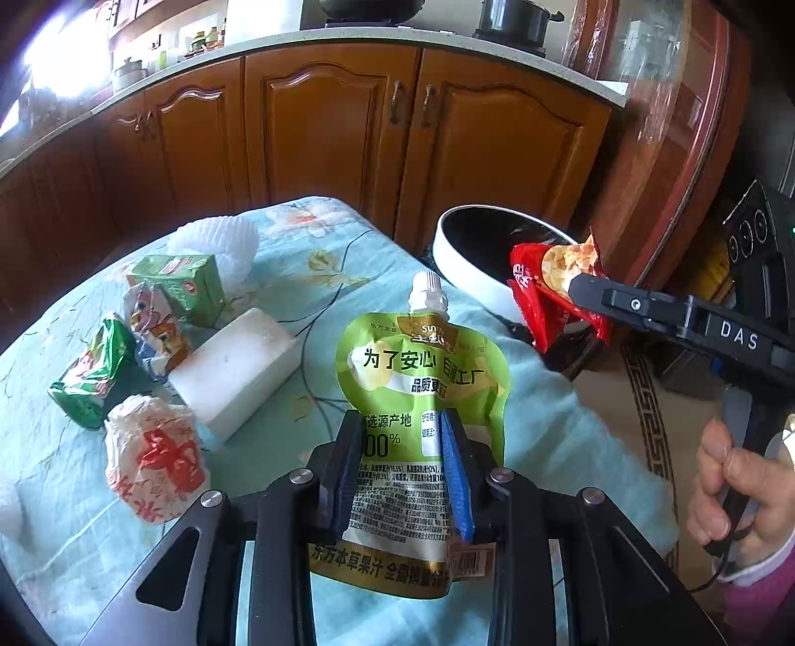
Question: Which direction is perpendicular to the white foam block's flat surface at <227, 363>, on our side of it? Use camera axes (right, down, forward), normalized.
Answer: (0.15, -0.66, -0.73)

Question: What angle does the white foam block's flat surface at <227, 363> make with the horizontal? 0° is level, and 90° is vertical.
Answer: 4 deg

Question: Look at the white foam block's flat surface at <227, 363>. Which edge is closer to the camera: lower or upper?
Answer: lower

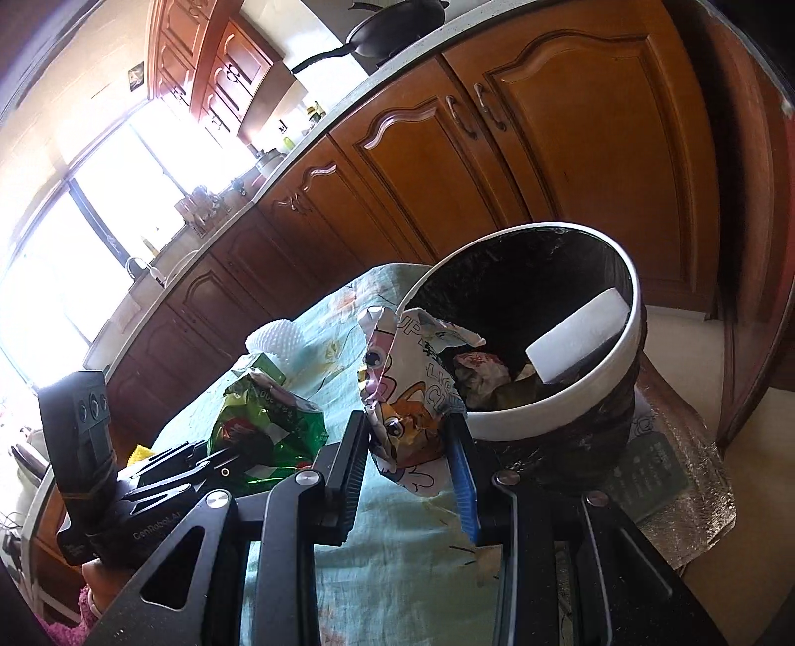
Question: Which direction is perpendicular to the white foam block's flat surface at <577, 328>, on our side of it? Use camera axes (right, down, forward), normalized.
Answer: (-0.70, -0.18, -0.69)

